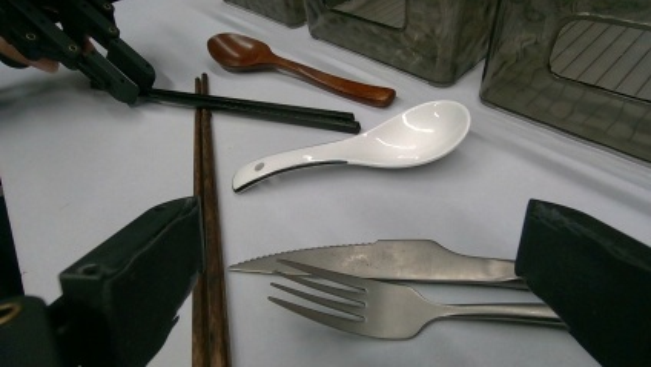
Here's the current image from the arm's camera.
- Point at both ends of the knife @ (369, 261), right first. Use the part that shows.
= (524, 265) and (230, 257)
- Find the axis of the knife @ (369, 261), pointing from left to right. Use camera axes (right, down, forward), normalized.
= x=0.98, y=-0.02, z=-0.22
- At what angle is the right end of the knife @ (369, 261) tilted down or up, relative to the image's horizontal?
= 2° down
